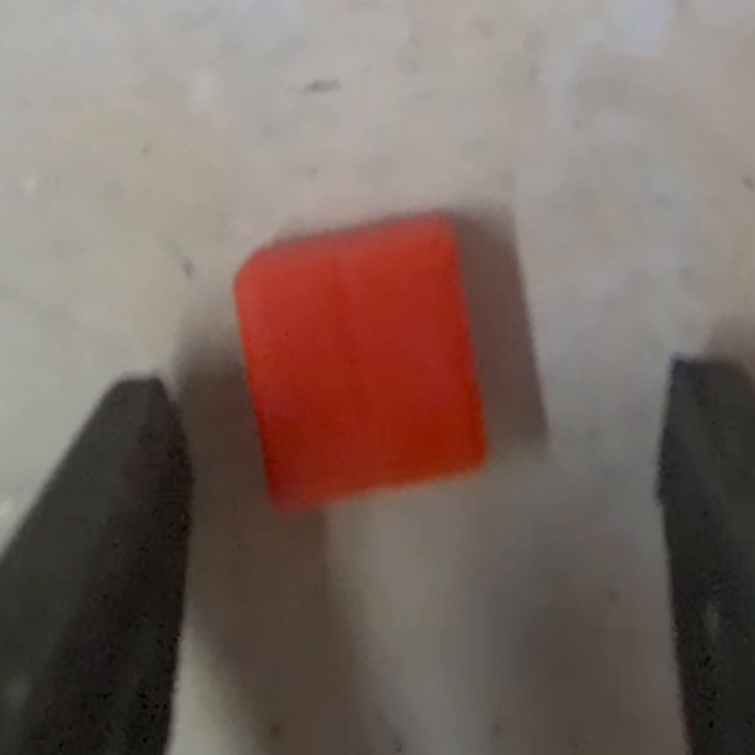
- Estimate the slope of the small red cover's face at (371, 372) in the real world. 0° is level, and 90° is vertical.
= 1 deg.
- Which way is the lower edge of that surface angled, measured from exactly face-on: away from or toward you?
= Away.
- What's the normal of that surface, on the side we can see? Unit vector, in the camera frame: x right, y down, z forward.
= (-0.04, 0.38, -0.93)
